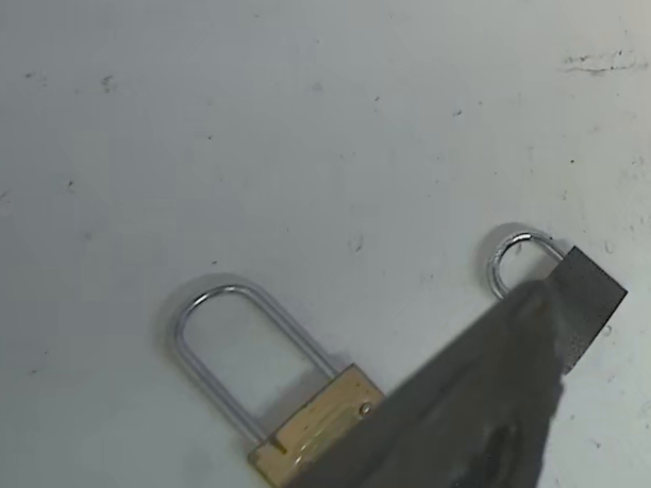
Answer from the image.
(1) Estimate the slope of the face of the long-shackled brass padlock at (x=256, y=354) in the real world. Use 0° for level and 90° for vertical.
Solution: 0°
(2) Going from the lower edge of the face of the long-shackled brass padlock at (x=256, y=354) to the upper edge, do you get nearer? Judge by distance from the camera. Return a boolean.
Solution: False
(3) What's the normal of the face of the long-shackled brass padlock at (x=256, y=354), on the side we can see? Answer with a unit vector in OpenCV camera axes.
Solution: x=0.02, y=-0.31, z=-0.95
